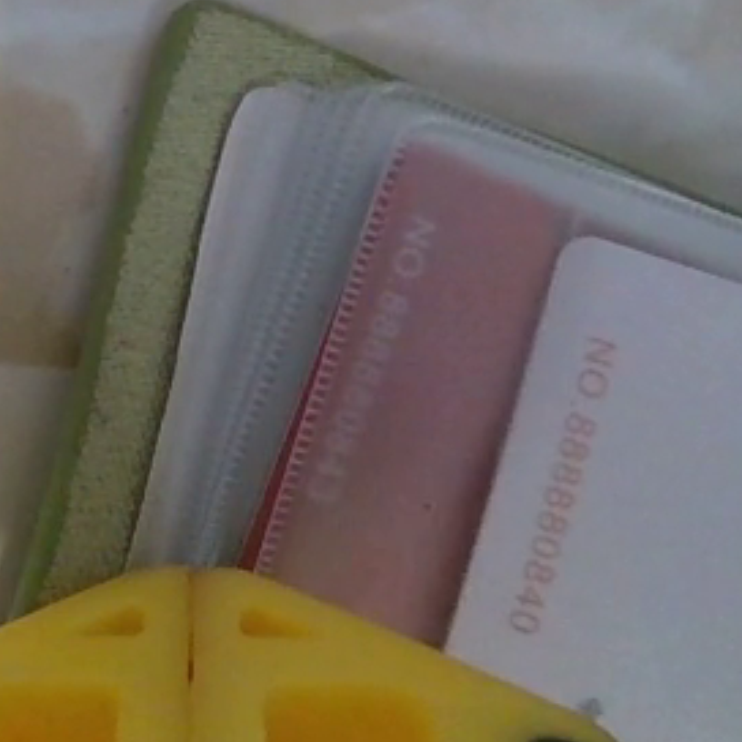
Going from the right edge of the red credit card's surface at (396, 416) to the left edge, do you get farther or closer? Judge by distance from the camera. Closer
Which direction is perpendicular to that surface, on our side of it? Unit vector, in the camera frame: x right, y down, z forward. x=0.29, y=0.09, z=-0.95
